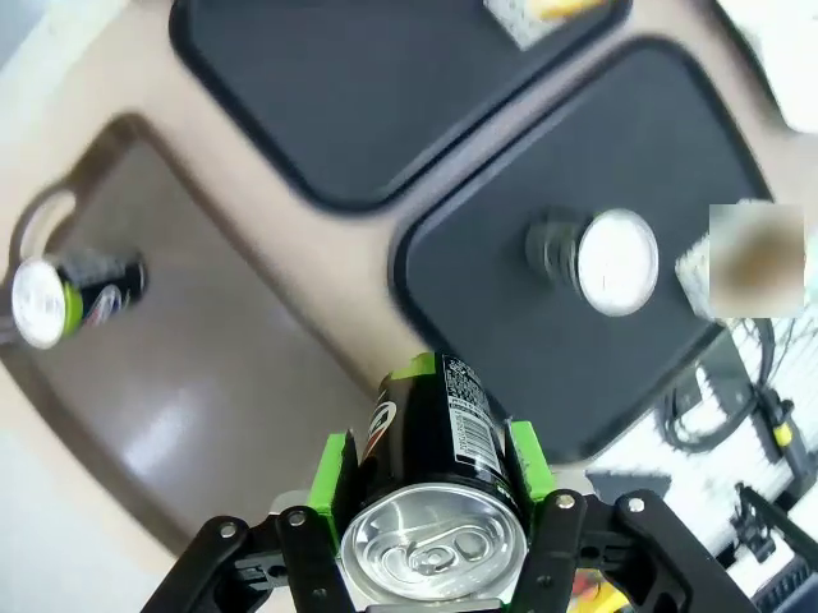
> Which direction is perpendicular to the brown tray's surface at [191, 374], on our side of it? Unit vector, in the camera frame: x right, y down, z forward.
[0.04, 0.21, -0.98]
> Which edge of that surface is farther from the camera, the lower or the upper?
lower
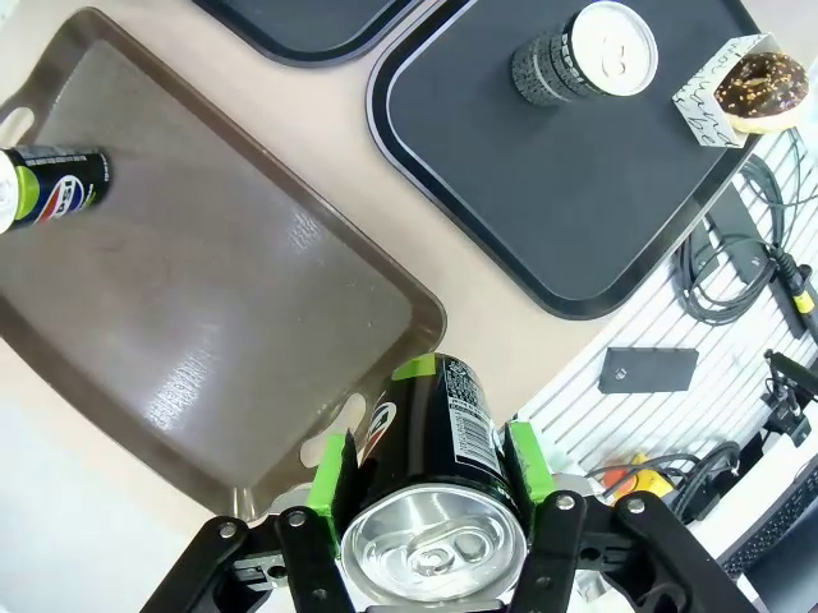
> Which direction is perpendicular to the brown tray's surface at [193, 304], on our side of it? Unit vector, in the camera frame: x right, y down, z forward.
[0.08, 0.33, -0.94]
